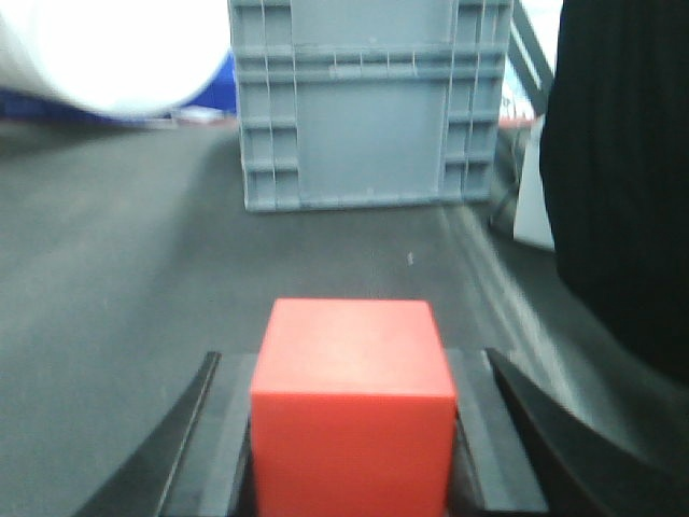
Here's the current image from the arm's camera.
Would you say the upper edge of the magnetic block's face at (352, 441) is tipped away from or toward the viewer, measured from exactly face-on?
toward
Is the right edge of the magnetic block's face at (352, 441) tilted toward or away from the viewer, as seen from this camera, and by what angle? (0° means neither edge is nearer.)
2° away
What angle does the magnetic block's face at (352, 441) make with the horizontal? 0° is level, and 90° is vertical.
84°
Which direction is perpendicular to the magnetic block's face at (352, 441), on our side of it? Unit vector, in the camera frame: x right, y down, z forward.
(0.02, 0.36, -0.93)
